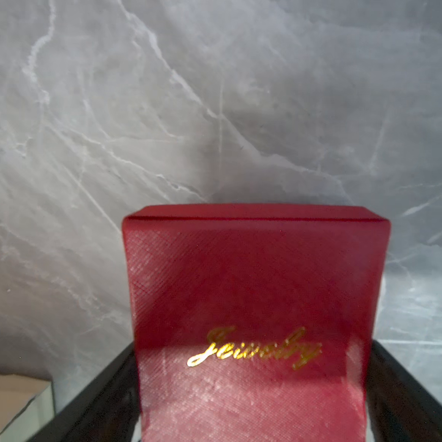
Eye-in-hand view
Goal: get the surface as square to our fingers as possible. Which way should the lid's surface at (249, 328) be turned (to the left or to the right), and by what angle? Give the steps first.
Normal (right, down, forward): (-0.11, 0.23, -0.97)
Fingers: (0.12, -0.48, 0.87)
Result: Turn it to the left by 1 deg
